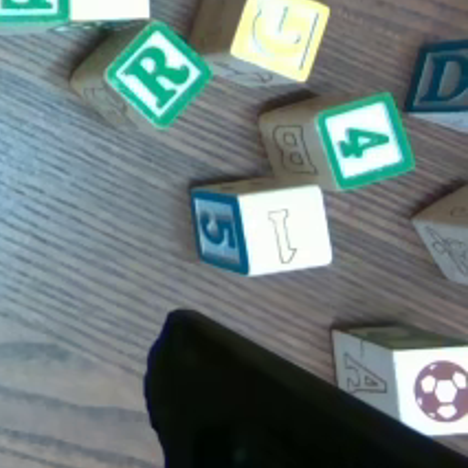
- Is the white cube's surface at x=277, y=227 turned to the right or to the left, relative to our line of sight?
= right
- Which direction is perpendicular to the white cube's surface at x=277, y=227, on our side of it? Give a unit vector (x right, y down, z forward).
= (0.55, 0.12, -0.83)
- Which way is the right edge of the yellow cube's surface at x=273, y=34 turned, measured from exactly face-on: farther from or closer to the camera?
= farther
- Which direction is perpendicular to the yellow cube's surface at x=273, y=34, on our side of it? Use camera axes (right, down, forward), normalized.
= (0.56, 0.11, -0.82)
